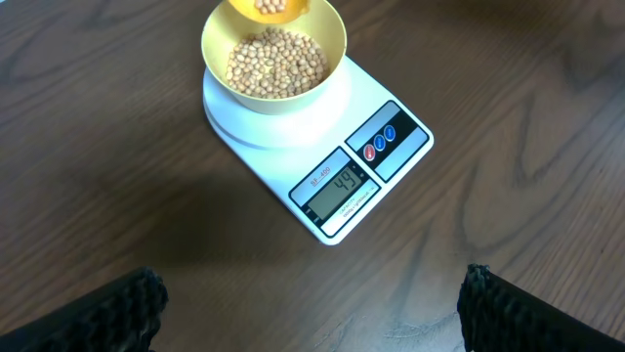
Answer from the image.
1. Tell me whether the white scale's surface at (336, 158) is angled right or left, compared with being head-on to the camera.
right
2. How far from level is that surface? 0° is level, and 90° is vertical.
6°
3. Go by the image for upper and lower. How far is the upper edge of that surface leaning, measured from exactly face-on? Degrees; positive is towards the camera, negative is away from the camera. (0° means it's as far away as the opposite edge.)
-18
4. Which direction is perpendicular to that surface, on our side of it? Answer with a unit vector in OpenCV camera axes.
(0.09, -0.26, -0.96)
